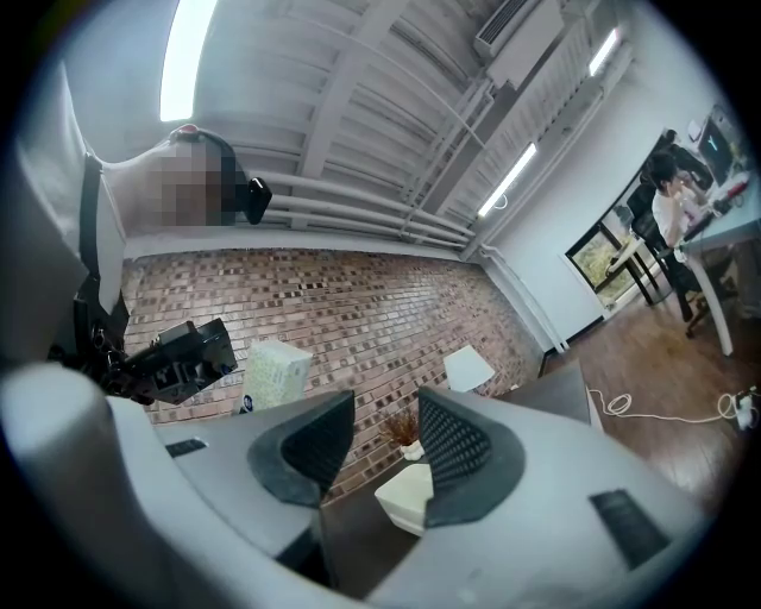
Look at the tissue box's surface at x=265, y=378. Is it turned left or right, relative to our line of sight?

left

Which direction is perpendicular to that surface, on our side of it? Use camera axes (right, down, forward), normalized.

(-0.18, -0.12, -0.98)

